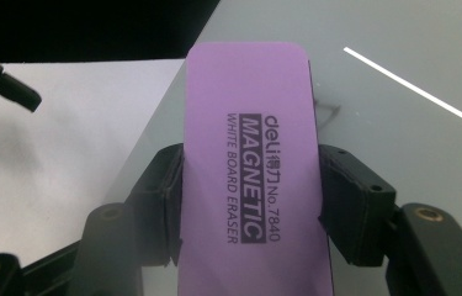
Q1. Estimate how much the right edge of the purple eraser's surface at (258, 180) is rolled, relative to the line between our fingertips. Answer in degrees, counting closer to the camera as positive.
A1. 2

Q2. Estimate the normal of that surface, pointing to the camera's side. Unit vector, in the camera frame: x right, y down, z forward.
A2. (0.00, -0.21, -0.98)

